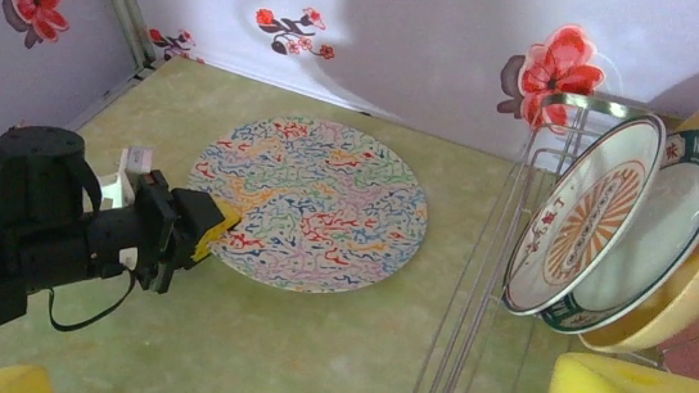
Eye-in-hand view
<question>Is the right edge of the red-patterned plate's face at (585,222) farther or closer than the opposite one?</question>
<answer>Closer.</answer>
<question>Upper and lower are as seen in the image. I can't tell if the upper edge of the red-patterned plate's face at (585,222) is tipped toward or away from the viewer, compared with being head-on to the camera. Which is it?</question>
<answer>Away.</answer>
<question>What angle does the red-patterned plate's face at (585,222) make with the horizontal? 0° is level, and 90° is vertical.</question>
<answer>70°.</answer>
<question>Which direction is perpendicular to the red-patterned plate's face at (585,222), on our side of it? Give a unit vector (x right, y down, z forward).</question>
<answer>(-0.85, -0.52, 0.03)</answer>
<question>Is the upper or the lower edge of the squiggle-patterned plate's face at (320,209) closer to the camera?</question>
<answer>Lower.</answer>
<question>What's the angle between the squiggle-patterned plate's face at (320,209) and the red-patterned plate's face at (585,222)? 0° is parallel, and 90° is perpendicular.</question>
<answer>78°.</answer>
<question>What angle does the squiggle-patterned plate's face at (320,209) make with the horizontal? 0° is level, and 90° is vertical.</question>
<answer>11°.</answer>
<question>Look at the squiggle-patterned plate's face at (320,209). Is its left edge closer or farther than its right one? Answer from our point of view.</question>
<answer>Closer.</answer>
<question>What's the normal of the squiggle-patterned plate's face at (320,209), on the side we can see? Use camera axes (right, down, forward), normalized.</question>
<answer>(0.16, -0.69, -0.71)</answer>
